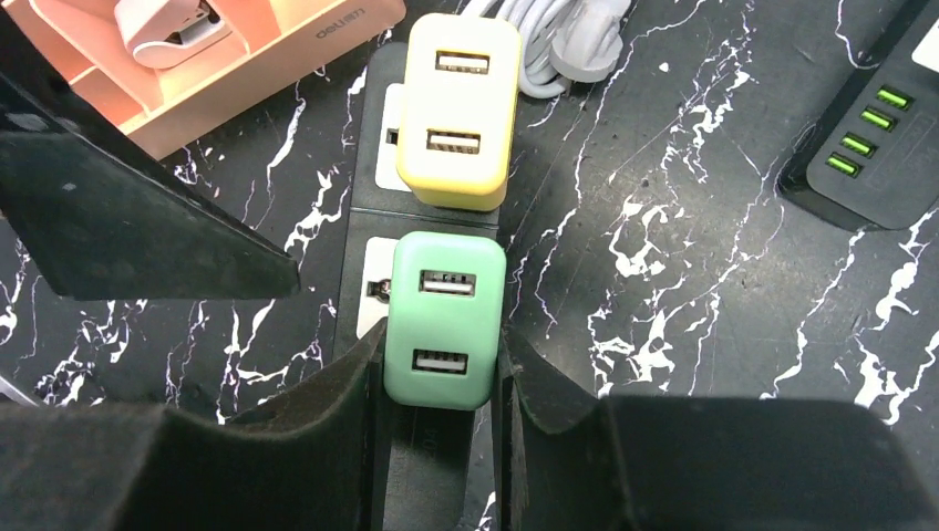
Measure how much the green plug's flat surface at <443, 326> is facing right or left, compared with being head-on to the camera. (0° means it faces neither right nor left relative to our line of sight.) 3° left
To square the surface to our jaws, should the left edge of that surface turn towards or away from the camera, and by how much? 0°
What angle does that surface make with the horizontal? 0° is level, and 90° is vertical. 16°
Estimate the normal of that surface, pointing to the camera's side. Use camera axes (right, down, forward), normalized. x=0.00, y=0.02, z=-1.00
